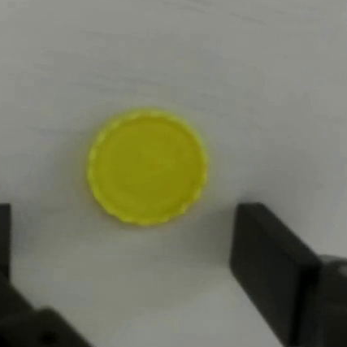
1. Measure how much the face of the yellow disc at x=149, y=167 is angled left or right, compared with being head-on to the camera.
6° right.
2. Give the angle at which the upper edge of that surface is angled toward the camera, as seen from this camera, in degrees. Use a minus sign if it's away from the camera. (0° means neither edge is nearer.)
17
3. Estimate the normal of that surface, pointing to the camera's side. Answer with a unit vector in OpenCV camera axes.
[0.14, 0.30, -0.94]
